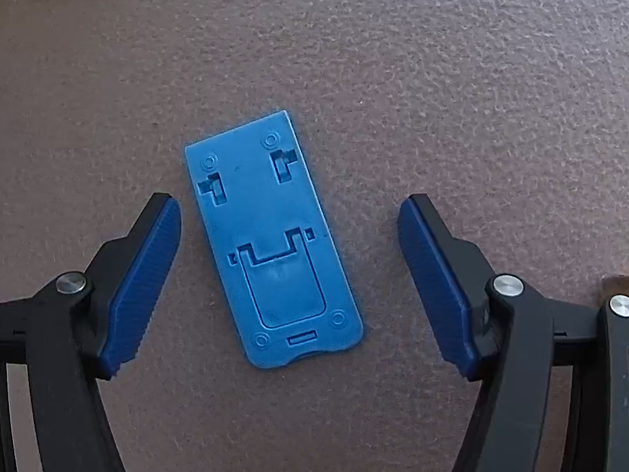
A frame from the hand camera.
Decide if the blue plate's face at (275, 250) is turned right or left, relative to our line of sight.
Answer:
Left.
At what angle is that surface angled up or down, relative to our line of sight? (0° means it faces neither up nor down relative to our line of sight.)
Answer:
Down by 2 deg.
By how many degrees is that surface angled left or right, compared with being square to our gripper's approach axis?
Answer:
Left by 12 deg.
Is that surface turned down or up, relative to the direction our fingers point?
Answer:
Up.
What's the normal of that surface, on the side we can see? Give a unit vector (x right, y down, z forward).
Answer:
(-0.11, 0.00, -0.99)
